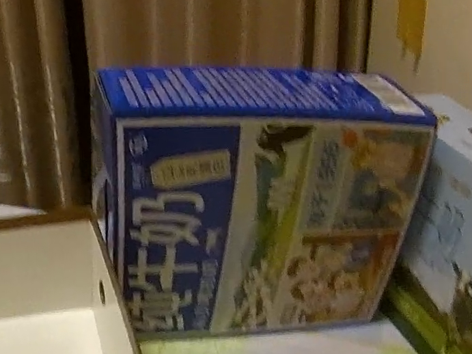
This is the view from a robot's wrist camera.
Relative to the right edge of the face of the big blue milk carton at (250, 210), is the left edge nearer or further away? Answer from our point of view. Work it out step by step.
Normal (right, down, forward): x=0.29, y=0.50, z=-0.82
Result: Nearer.
